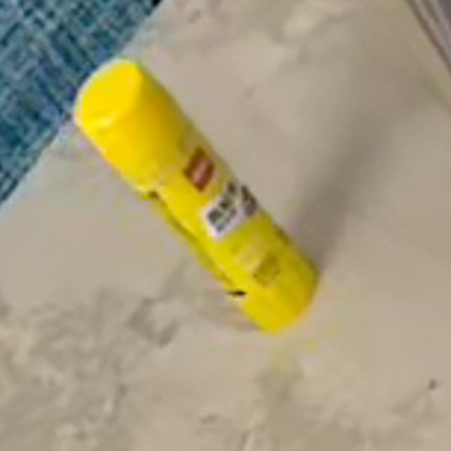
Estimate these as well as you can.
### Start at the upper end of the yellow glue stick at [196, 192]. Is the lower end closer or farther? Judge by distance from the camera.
Farther.

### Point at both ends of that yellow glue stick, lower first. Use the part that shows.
[300, 312] and [94, 73]

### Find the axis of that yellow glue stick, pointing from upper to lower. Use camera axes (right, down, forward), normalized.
x=0.56, y=0.60, z=0.57

